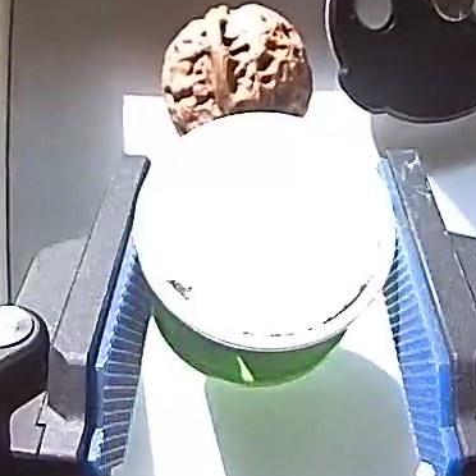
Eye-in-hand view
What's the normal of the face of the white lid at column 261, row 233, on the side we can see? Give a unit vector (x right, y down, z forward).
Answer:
[0.05, -0.38, -0.92]
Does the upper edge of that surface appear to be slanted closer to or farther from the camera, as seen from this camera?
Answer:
Farther from the camera.
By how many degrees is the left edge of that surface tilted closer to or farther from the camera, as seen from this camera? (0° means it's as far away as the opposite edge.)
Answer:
5 degrees closer to the camera.
